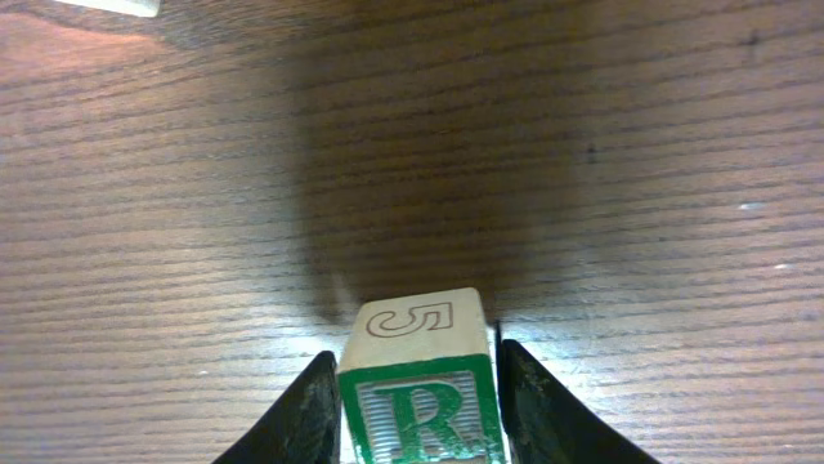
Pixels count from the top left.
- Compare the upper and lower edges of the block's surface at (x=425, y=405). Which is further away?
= The lower edge
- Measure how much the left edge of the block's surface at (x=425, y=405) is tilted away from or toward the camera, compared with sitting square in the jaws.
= 2 degrees away from the camera
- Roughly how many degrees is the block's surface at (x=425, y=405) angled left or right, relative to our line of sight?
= 1 degree left
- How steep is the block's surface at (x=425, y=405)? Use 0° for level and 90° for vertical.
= 5 degrees
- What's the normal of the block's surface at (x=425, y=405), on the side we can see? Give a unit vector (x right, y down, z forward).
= x=-0.04, y=0.16, z=-0.99
